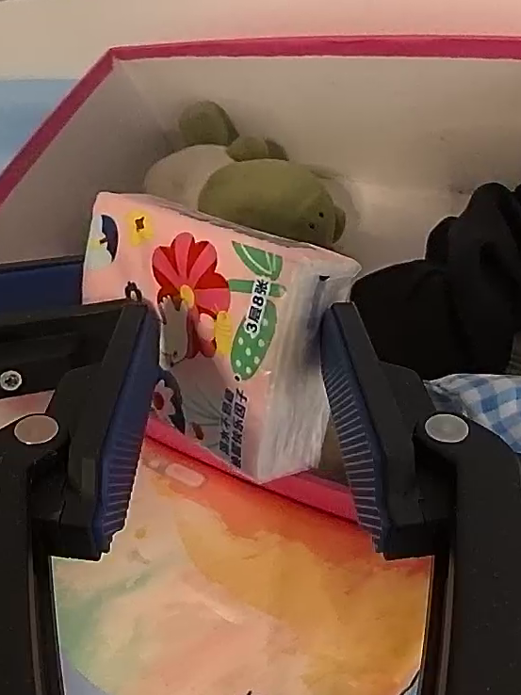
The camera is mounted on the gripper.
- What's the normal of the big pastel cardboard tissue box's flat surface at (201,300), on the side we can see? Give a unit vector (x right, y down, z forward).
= (-0.64, 0.10, -0.76)
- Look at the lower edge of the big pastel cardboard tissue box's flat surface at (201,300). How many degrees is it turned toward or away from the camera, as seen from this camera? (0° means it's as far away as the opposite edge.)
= 3 deg away from the camera
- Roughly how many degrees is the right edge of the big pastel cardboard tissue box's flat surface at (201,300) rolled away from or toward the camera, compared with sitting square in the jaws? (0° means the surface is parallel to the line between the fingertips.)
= 42 deg toward the camera
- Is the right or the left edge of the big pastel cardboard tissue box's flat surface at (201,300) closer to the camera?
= the right edge
